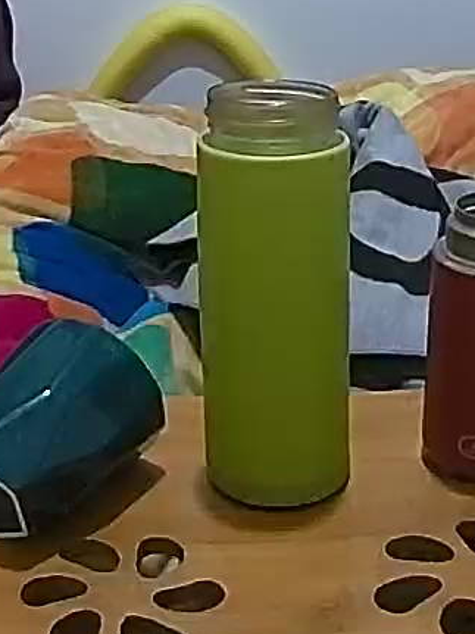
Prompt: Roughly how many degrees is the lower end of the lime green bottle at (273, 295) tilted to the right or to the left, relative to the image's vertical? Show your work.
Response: Ends: lower (275, 508); upper (275, 81)
Result: 0 degrees

